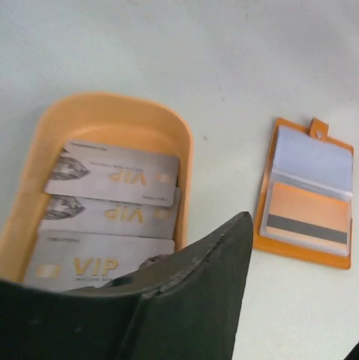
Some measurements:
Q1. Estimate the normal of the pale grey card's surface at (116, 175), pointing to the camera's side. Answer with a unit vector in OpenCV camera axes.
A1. [0.10, -0.54, -0.84]

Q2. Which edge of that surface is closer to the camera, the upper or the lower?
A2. Lower

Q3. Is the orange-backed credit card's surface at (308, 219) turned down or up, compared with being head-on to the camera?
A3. Up

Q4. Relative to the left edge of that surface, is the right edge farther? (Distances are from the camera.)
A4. Yes

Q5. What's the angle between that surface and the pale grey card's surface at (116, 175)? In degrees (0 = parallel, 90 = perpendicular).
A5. 7°

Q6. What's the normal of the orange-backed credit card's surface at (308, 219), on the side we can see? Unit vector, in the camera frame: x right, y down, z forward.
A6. [0.07, -0.43, -0.90]

